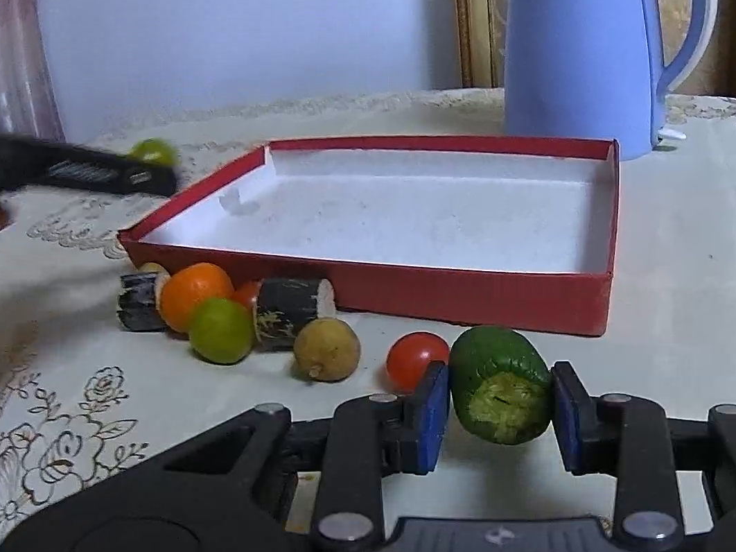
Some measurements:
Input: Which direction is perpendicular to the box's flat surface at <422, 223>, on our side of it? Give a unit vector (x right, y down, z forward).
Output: [-0.19, -0.83, -0.52]
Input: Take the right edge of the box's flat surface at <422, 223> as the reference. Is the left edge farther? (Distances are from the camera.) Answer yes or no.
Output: Yes.
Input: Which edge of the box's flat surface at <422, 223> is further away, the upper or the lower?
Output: The upper edge.
